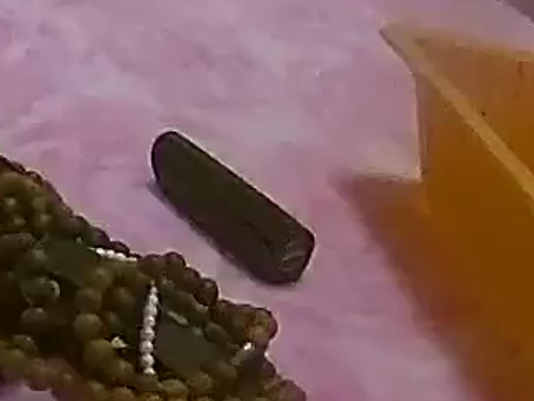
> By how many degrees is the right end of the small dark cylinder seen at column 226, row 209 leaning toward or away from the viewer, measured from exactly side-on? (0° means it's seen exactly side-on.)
toward the viewer by 37 degrees
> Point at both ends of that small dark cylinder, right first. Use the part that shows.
column 302, row 275 and column 150, row 144
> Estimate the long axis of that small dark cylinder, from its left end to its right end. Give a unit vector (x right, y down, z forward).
[0.63, 0.52, -0.57]
